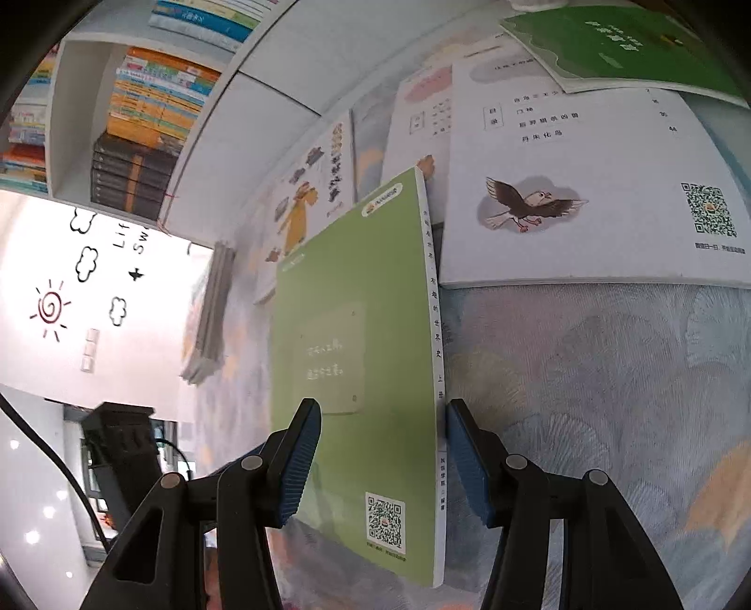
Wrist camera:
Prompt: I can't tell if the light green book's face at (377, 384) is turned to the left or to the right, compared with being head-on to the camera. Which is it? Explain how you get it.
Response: Normal (right, down, forward): (-0.71, -0.23, -0.66)
Result: To the left

